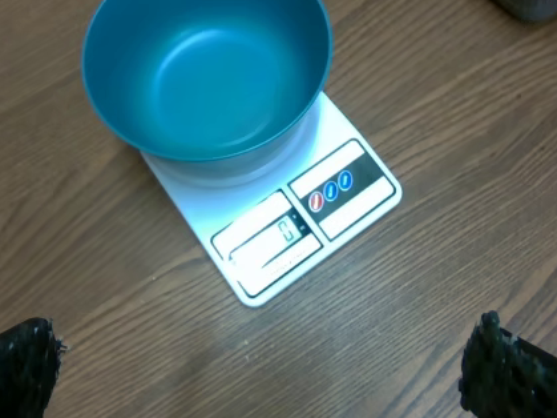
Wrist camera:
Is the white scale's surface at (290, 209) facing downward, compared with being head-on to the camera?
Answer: no
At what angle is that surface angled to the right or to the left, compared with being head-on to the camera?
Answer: 4 deg right
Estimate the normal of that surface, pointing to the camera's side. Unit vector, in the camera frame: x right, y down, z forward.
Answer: (0.04, -0.19, -0.98)
